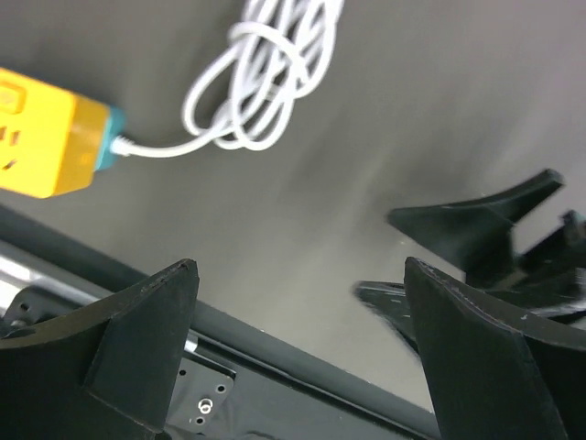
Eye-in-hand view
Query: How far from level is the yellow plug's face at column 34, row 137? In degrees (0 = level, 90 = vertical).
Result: 7°
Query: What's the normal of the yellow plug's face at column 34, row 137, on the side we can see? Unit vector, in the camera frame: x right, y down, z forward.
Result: [0.26, 0.21, -0.94]
